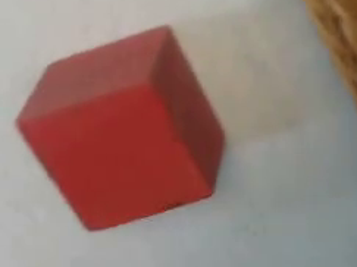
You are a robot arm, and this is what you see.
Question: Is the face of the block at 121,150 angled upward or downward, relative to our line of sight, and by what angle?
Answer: Downward by 33 degrees

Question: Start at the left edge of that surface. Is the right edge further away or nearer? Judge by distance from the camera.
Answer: Nearer

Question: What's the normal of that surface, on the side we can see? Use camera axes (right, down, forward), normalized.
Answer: [-0.14, 0.51, -0.85]

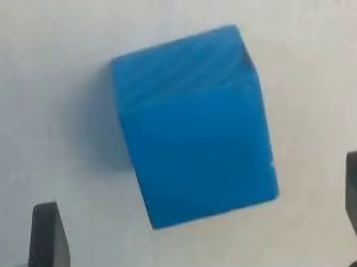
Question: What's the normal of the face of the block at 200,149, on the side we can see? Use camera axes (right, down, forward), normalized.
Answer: [0.08, 0.47, -0.88]

